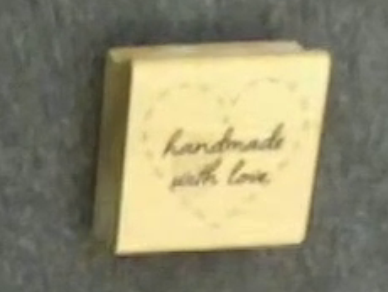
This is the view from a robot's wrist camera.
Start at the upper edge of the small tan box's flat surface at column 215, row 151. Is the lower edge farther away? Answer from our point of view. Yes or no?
Yes

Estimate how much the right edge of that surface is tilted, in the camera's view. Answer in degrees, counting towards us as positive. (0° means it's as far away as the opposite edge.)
-23

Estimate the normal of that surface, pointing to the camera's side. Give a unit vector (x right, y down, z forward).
(0.37, 0.21, -0.90)

